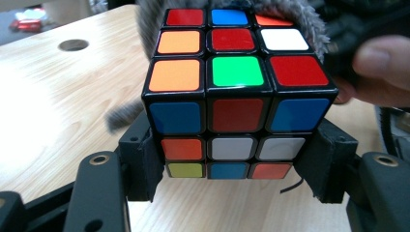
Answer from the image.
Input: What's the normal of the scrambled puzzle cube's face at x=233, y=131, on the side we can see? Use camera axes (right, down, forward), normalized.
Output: x=0.00, y=0.71, z=-0.70
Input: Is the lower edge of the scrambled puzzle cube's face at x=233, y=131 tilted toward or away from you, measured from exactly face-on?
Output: Away.
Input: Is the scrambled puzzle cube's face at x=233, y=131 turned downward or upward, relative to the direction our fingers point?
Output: Down.
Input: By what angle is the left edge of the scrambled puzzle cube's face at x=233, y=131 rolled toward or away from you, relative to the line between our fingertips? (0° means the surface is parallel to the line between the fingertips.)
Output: 0 degrees.
